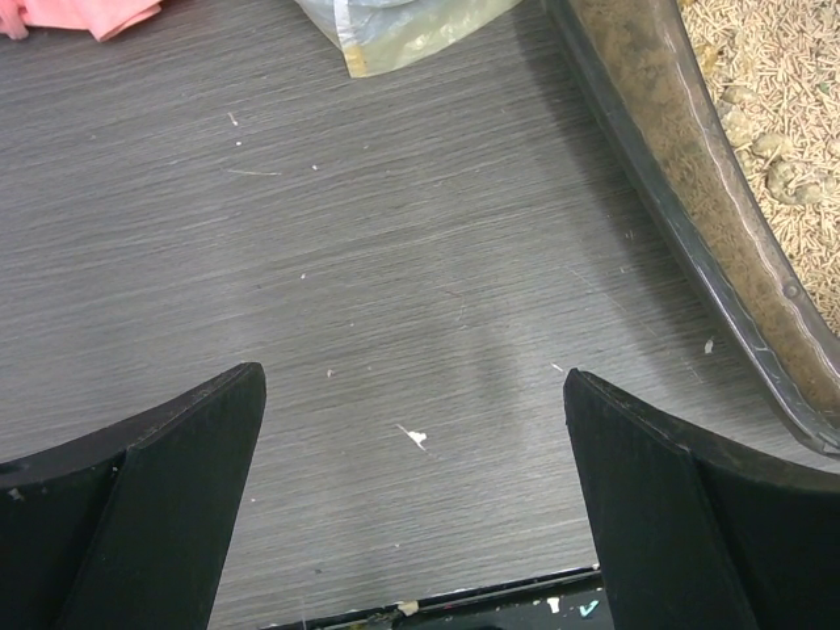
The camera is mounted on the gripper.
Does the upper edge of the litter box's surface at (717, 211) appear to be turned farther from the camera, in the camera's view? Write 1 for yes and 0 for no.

0

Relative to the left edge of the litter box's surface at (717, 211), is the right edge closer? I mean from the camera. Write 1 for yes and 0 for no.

1

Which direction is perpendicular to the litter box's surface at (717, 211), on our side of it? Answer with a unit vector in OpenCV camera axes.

(-0.86, 0.42, -0.30)

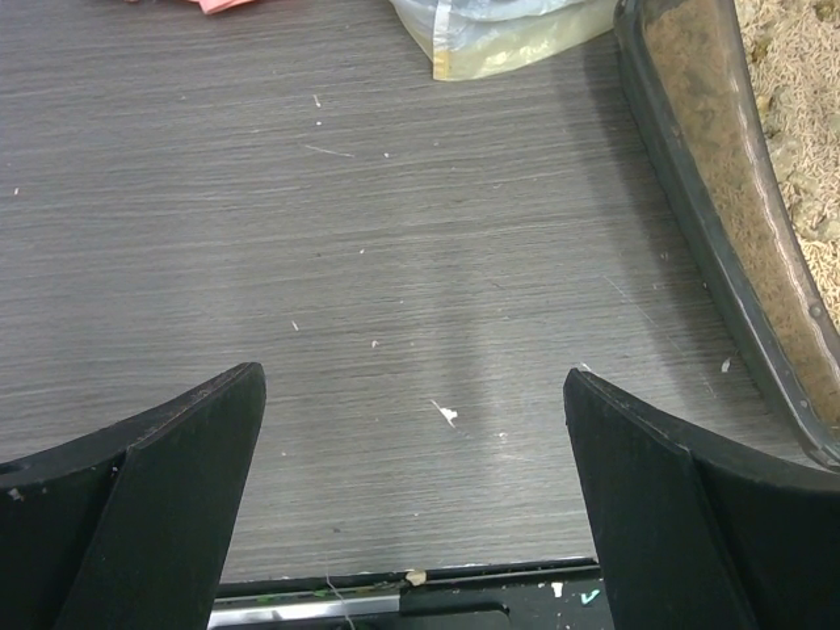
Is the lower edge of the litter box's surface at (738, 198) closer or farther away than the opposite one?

farther away

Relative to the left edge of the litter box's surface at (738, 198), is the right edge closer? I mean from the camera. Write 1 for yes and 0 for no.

1

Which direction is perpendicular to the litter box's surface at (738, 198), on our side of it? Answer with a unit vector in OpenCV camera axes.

(-0.91, 0.28, -0.30)

